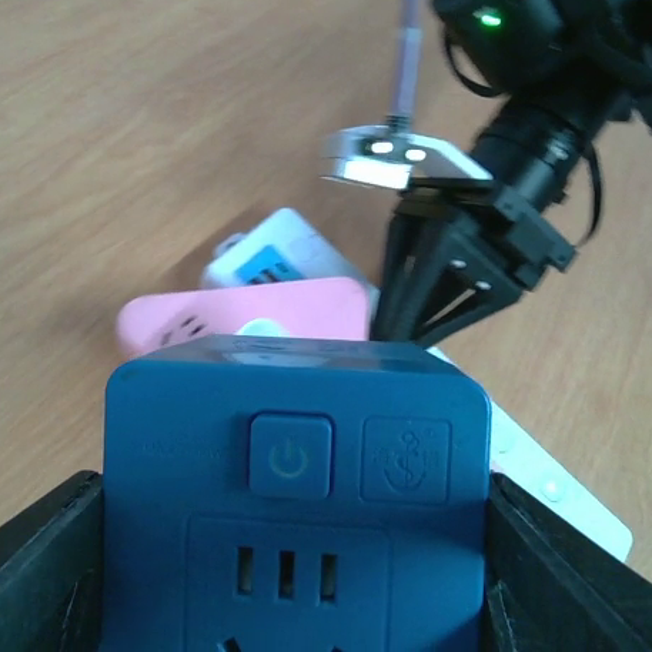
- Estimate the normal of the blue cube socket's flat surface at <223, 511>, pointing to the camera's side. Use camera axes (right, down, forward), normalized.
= (0.01, 0.03, -1.00)
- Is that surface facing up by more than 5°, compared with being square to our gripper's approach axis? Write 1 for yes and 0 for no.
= 1
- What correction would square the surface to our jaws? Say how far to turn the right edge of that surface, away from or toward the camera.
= Turn it 3° away from the camera.
